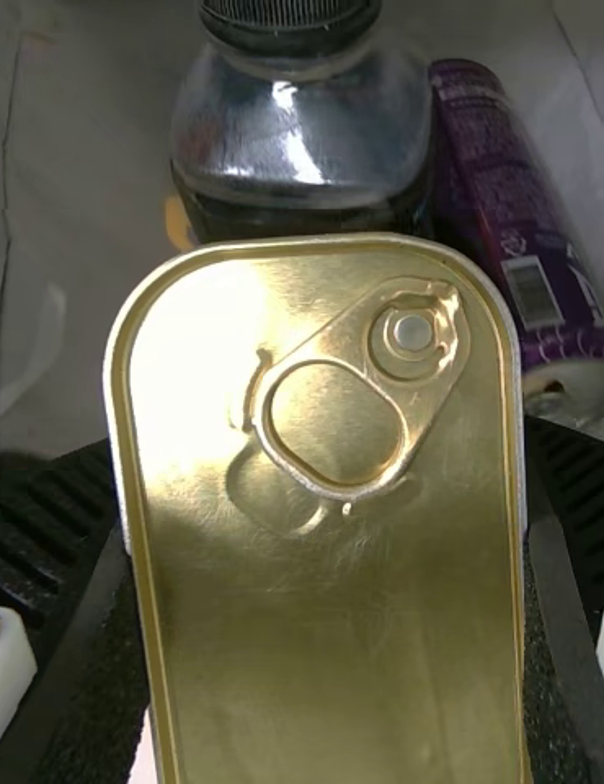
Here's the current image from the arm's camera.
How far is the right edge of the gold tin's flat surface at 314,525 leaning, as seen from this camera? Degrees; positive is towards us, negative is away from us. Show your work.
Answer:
Normal (right, down, forward): x=-0.10, y=0.07, z=-0.99
Result: 5
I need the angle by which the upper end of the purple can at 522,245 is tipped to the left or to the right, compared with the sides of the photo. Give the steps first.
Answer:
Ends: upper 440,59; lower 598,420
Result: to the left by 24°
